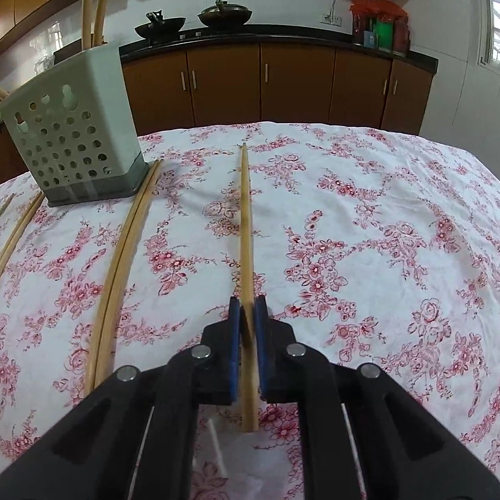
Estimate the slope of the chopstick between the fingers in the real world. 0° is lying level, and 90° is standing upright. 0°.
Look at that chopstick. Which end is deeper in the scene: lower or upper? Upper.
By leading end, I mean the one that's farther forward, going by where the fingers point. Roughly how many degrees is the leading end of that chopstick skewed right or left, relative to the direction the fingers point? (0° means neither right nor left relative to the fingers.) Left by 1°.
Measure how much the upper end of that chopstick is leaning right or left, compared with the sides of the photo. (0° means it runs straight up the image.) Left by 1°.
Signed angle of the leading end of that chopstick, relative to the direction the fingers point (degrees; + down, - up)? -35
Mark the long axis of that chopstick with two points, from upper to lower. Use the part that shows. [244, 142] and [250, 432]
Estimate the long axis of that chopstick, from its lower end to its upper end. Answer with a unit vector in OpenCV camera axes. (-0.03, -0.77, 0.64)
